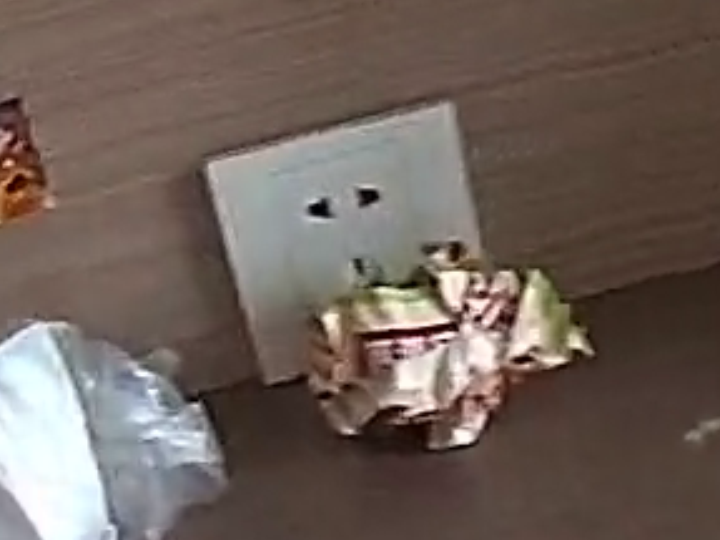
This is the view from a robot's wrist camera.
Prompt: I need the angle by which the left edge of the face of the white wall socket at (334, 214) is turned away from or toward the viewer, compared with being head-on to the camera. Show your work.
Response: Normal (right, down, forward): (0.07, 0.37, -0.92)
Result: toward by 4 degrees

